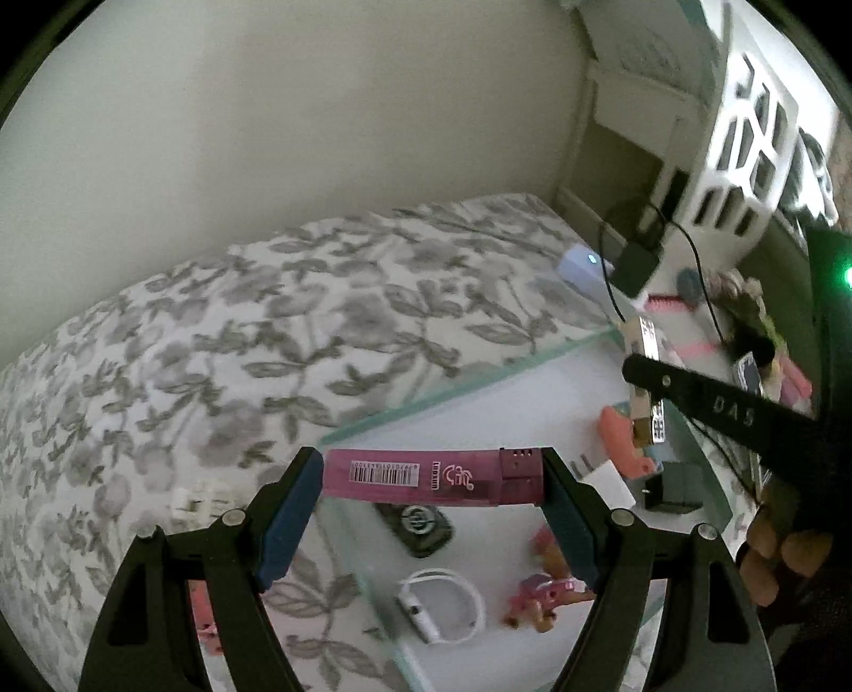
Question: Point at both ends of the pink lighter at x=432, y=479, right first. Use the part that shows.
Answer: x=542, y=478 and x=322, y=472

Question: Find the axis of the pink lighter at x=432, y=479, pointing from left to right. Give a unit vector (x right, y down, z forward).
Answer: (0.98, -0.05, -0.19)

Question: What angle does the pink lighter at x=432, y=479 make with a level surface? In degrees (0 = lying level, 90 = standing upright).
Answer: 13°.

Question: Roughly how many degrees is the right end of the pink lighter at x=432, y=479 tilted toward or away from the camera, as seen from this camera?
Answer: 11° toward.

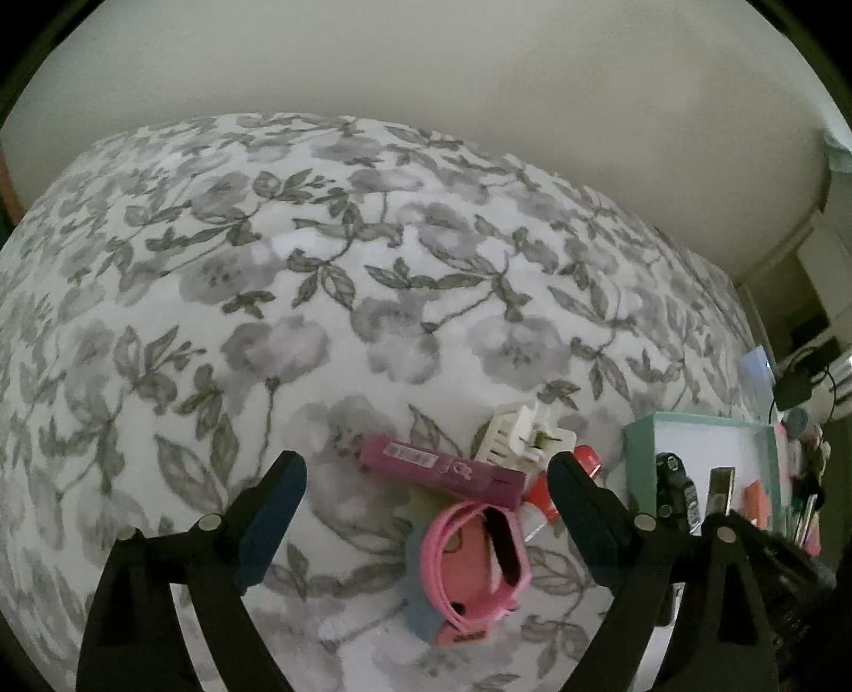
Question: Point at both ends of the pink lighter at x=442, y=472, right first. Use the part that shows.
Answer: x=522, y=495 and x=362, y=445

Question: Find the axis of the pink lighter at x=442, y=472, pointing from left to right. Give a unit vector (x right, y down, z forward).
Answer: (0.88, 0.14, -0.45)

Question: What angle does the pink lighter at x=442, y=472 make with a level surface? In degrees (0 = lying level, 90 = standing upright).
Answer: 30°.

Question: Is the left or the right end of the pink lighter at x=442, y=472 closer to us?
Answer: Right.

